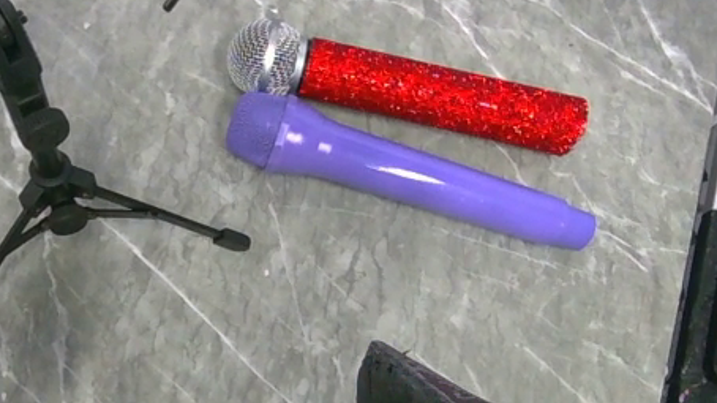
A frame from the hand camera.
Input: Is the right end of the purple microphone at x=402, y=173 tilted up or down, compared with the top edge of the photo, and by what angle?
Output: down by 18°
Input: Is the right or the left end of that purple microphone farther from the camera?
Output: the right end
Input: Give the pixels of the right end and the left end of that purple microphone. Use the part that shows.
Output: x=592, y=236 and x=232, y=117
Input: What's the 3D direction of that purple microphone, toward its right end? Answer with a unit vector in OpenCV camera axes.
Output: x=0.92, y=0.32, z=0.22
